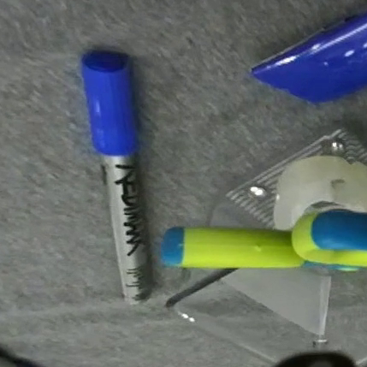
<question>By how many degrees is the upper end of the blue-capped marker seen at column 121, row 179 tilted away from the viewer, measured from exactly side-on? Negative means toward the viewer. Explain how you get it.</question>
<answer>Ends: upper column 103, row 50; lower column 138, row 302
Axis, lower to upper (right, down, forward): (-0.02, -0.71, -0.71)
Result: -46</answer>
